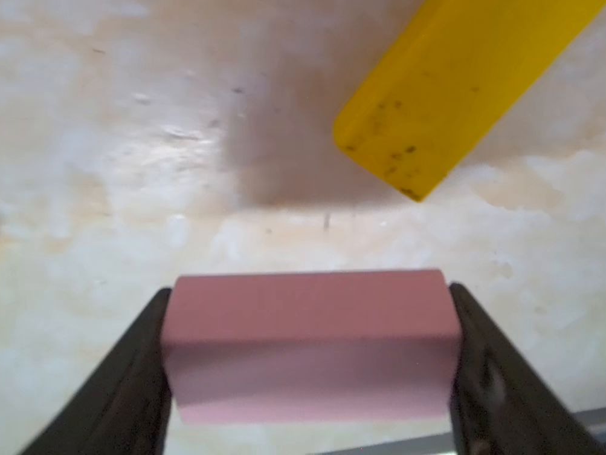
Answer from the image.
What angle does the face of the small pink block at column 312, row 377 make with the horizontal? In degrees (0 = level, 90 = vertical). 1°
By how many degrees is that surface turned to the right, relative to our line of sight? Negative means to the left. 4
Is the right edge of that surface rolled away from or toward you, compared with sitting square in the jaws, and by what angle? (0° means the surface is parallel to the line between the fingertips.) 1° away
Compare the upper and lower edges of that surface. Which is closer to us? upper
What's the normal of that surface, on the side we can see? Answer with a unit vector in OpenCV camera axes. [0.03, 0.62, -0.79]
